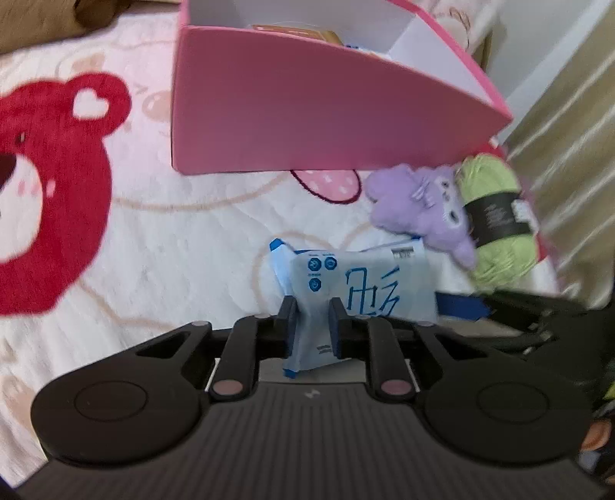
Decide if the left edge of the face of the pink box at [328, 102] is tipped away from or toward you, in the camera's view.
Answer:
toward me
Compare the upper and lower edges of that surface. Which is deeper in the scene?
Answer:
the lower edge
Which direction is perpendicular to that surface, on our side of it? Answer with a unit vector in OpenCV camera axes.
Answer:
(0.26, 0.94, -0.24)
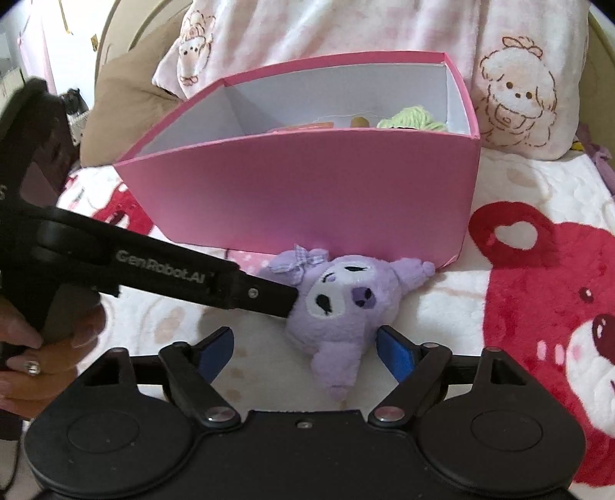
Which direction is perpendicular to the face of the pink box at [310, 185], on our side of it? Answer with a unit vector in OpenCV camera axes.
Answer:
(-0.33, 0.75, -0.57)
